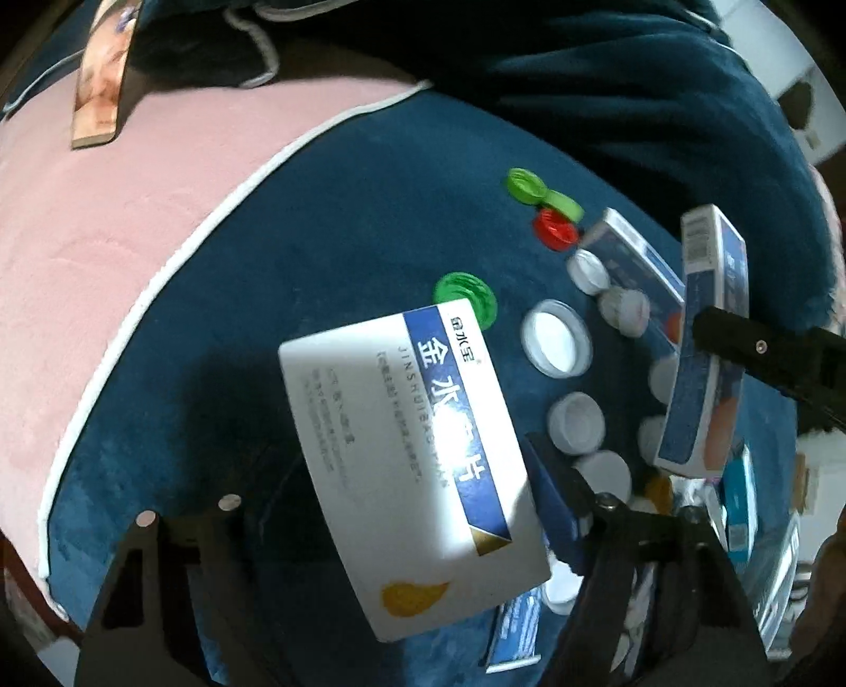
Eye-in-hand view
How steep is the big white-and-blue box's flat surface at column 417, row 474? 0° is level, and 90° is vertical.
11°

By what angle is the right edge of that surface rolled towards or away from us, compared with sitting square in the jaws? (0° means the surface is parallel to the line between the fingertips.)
Away from us by 8°

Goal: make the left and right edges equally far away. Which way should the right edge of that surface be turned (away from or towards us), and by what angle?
Turn it towards us by 8°

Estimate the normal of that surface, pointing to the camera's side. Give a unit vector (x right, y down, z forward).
[0.16, -0.26, -0.95]

